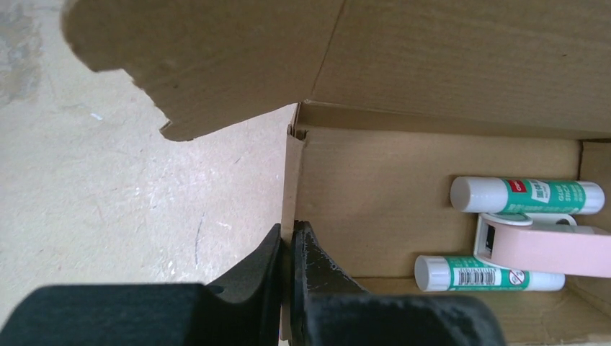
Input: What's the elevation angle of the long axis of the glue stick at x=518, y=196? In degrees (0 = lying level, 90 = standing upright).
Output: 1 degree
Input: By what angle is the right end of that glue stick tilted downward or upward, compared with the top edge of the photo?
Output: 1 degree down
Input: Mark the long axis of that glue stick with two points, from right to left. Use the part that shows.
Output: x=604, y=198 and x=450, y=195
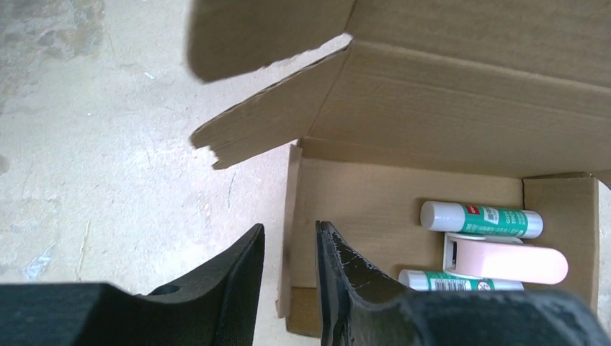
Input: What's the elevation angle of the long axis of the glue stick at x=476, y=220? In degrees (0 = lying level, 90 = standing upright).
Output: 4 degrees
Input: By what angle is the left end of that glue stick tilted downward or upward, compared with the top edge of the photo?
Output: 6 degrees up
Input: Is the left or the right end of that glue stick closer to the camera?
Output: Left
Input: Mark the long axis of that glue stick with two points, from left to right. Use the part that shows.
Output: x=420, y=214 and x=542, y=227
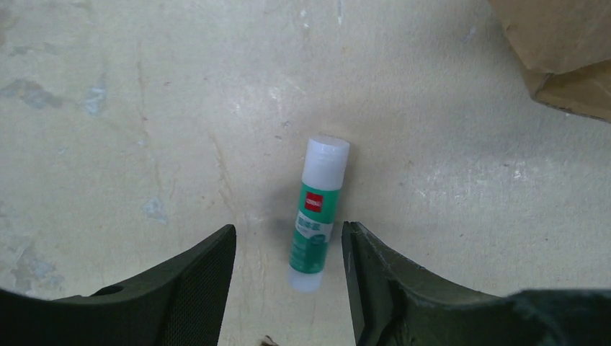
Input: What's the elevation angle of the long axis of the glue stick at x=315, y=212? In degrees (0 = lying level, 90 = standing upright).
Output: 0 degrees
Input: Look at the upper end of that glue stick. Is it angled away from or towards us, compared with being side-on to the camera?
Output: Towards
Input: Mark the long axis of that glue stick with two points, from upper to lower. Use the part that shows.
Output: x=330, y=136 and x=300, y=291
